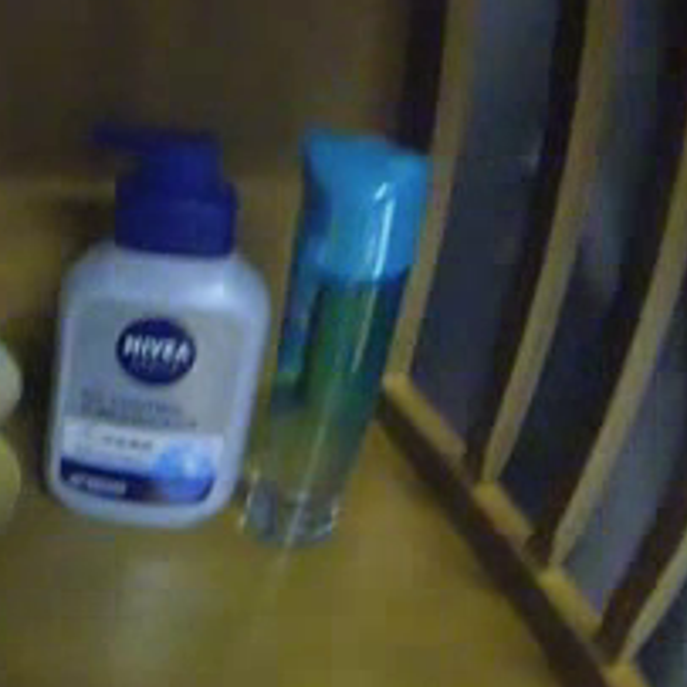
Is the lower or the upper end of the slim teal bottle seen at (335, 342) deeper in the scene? Lower
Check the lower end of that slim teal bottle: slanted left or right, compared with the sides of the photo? Left
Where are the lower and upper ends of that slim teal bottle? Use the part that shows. (277, 545) and (375, 136)
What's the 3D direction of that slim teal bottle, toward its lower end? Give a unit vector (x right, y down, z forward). x=-0.20, y=0.88, z=0.44
